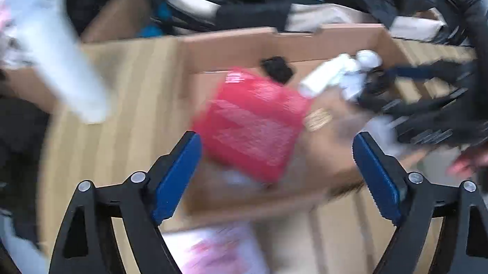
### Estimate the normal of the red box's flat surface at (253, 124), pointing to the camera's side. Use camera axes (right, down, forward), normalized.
[-0.15, -0.22, -0.96]

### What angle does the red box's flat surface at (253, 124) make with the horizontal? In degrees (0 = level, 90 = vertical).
12 degrees

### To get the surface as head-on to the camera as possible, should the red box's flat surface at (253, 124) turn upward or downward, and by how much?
turn it down by 16 degrees

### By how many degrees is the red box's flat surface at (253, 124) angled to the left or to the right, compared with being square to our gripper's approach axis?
left by 2 degrees

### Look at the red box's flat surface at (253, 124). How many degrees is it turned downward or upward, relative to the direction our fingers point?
up by 44 degrees

